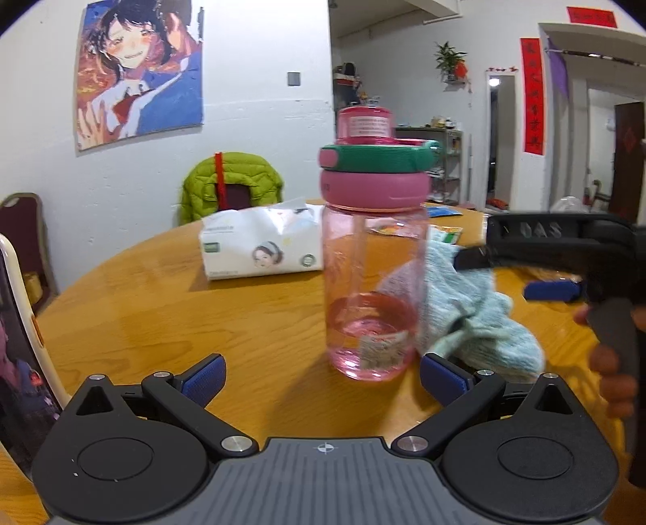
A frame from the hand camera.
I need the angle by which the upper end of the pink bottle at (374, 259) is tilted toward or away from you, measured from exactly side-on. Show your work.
Ends: upper (376, 139); lower (367, 380)
Axis, lower to upper (right, down, forward): x=-0.03, y=-0.93, z=-0.35
Result: 24° toward me.
